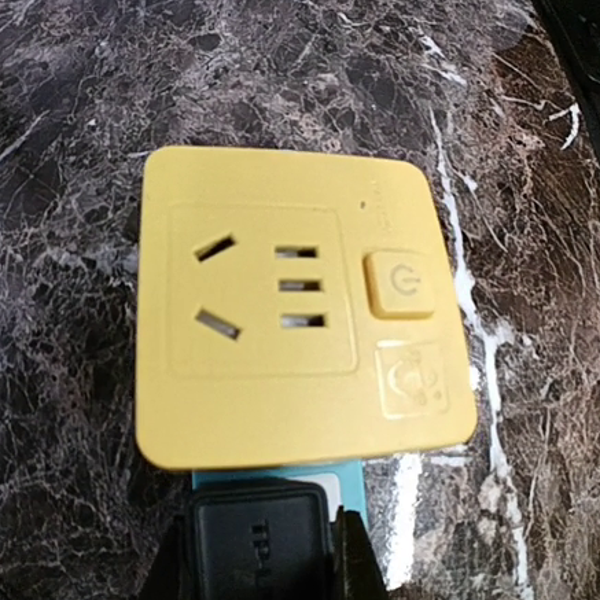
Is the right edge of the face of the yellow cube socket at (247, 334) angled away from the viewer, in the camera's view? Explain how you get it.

Normal (right, down, forward): [0.24, -0.36, -0.90]
Result: Yes.

